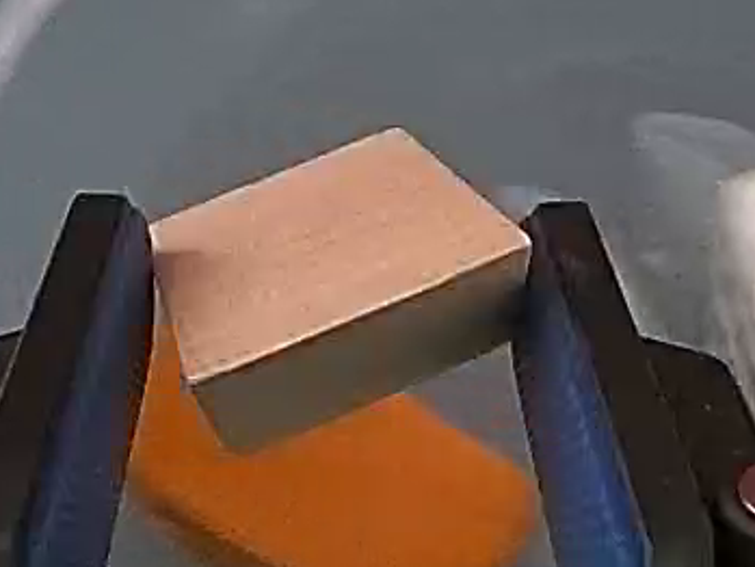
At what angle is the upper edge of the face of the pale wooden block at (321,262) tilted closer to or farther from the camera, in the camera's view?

48° farther

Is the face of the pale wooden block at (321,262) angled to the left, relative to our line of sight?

Yes

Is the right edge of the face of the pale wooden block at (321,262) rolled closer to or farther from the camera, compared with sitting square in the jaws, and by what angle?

12° closer

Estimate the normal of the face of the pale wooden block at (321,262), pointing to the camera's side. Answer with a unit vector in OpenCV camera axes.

x=-0.18, y=-0.72, z=-0.67

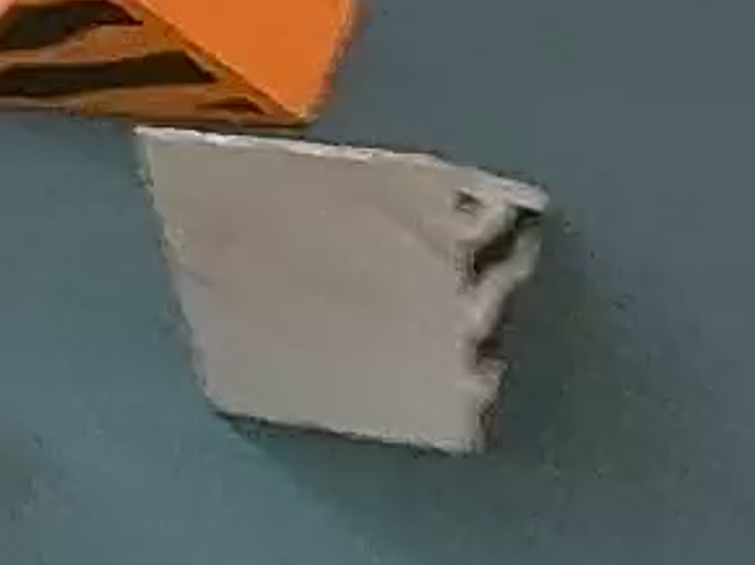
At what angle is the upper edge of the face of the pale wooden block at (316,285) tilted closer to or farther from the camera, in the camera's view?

45° closer

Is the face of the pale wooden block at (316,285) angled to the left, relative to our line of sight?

Yes

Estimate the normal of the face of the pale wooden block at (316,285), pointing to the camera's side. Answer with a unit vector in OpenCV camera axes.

x=-0.27, y=0.67, z=-0.69

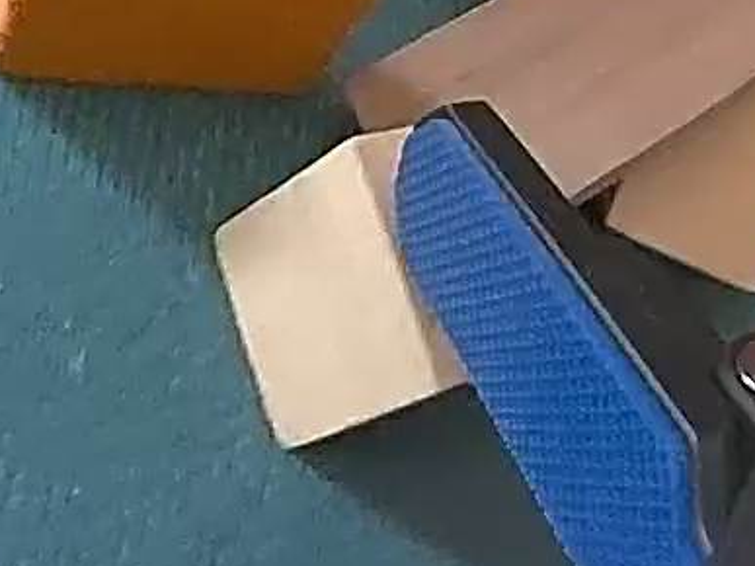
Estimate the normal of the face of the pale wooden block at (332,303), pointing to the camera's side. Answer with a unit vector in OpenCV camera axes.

x=-0.68, y=0.19, z=-0.71

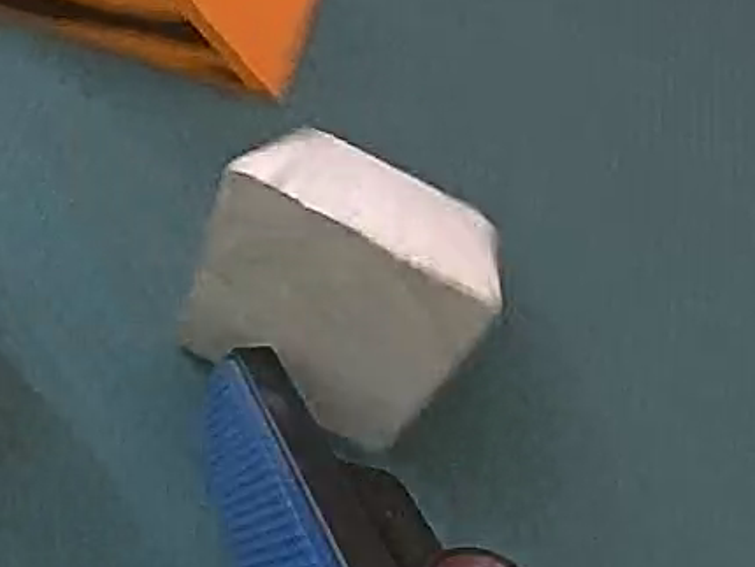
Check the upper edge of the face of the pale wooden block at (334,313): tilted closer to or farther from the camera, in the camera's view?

Closer

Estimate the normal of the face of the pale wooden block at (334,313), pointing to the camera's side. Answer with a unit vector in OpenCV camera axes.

x=-0.36, y=0.62, z=-0.69

